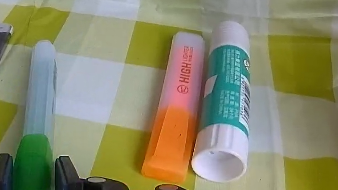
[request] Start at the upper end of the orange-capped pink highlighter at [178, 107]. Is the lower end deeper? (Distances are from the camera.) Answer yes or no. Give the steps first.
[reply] Ends: lower [162, 180]; upper [189, 32]
Axis, upper to lower (right, down, forward): (-0.14, 0.69, -0.71)
Result: No
